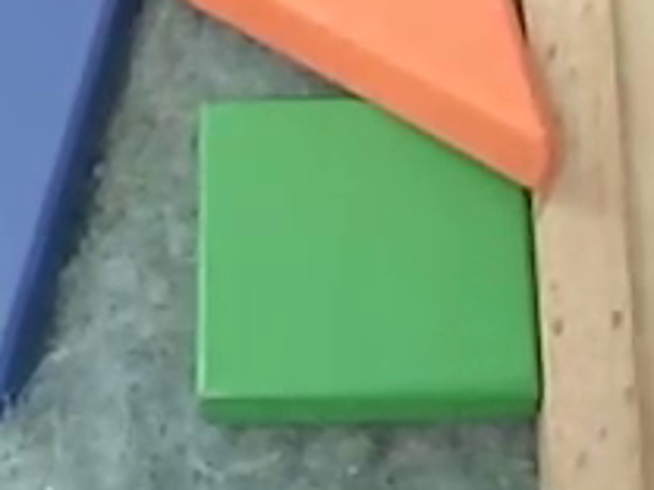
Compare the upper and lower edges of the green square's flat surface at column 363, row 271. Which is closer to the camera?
Lower.

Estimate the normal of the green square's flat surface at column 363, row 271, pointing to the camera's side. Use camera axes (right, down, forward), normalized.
x=-0.01, y=-0.43, z=-0.90

